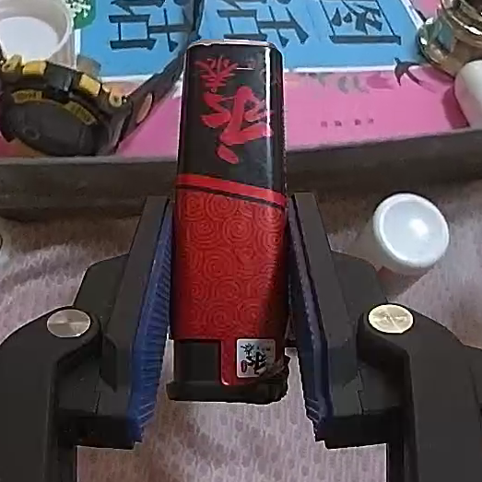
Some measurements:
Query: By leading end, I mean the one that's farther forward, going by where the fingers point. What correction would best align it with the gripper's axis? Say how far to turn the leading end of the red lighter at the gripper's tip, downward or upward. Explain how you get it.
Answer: Ends: upper (234, 40); lower (230, 402)
Axis, lower to upper (right, down, forward): [0.01, -0.98, 0.21]
Fingers: [-0.02, -0.54, 0.84]
Result: Turn it down by 45°.
